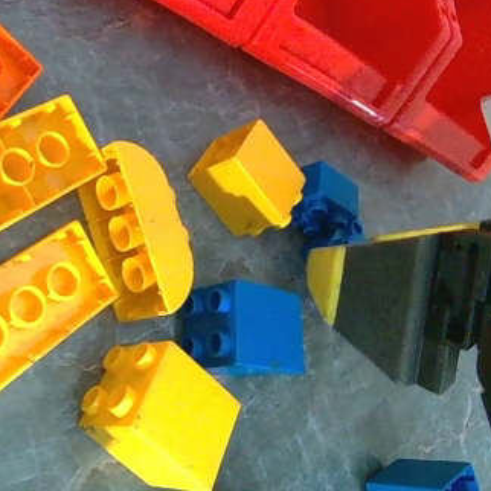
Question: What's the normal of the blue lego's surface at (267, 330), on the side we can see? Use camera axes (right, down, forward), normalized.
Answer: [0.71, -0.20, -0.68]

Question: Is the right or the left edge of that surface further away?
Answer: right

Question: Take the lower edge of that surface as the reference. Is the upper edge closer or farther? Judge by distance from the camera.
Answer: farther

